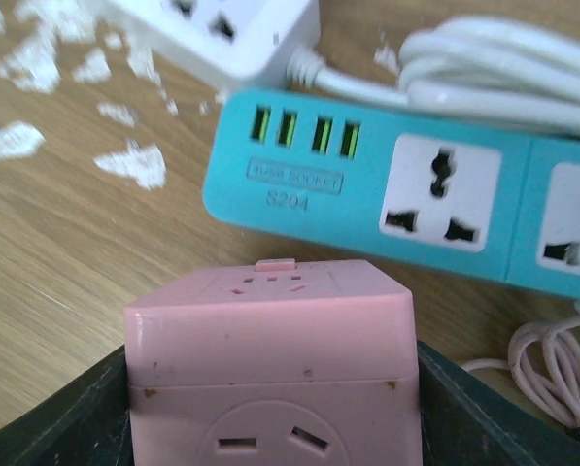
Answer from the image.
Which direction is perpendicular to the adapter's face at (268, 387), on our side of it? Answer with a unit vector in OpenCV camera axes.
(-0.01, 0.02, -1.00)
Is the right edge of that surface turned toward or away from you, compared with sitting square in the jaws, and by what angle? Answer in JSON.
{"direction": "toward", "degrees": 3}
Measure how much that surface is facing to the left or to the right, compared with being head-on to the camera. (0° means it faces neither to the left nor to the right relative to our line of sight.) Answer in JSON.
{"direction": "left", "degrees": 4}
